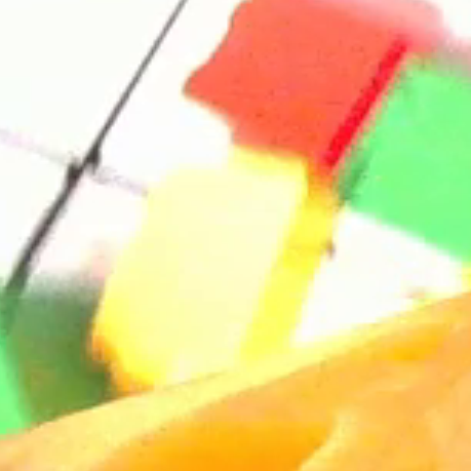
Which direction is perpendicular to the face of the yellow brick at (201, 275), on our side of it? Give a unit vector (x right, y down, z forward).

x=-0.54, y=-0.21, z=-0.81

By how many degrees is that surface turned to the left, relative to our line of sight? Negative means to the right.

35

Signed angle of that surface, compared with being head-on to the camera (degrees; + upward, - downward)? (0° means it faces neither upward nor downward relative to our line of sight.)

13

